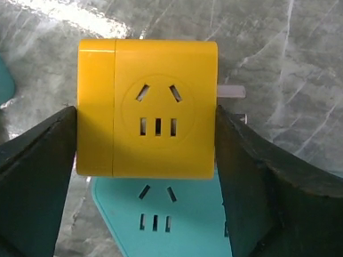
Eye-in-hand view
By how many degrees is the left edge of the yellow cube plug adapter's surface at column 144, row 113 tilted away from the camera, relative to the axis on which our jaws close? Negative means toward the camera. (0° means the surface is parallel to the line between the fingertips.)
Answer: 0
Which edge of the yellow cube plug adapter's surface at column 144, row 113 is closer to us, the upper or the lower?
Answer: upper
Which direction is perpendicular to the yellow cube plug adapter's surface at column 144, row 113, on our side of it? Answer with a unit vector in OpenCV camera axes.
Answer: x=0.03, y=0.19, z=-0.98
